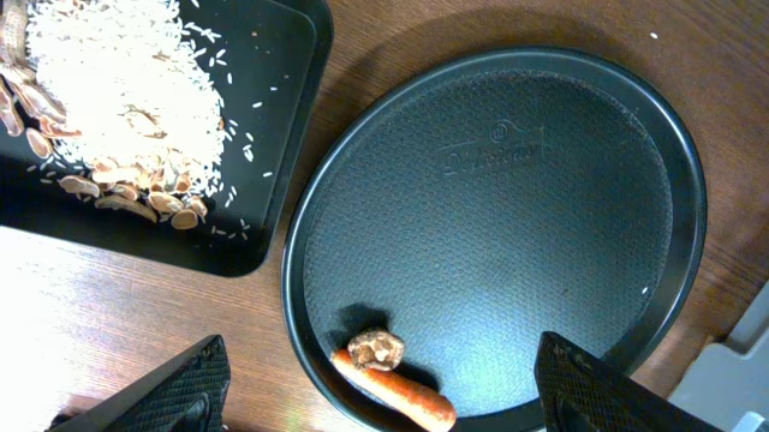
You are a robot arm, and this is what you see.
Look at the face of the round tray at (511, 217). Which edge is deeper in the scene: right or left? right
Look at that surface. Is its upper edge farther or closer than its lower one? closer
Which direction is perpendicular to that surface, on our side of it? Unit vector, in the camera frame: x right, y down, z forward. (0.15, 0.32, -0.93)
